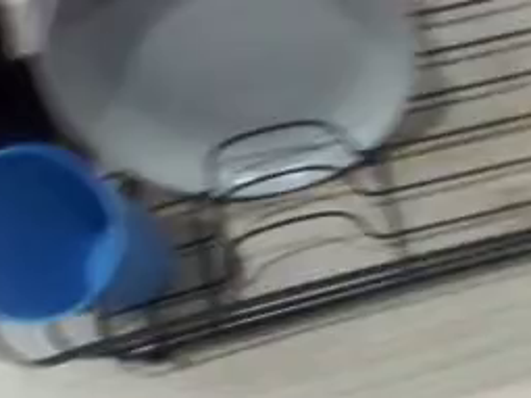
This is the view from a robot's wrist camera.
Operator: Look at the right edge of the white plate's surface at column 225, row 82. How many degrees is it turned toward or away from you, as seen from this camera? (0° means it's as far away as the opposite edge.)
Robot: away from me by 4 deg
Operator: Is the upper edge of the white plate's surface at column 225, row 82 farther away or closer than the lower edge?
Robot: closer
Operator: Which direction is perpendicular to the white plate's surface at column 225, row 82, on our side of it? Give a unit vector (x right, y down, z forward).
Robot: (0.09, 0.72, -0.68)
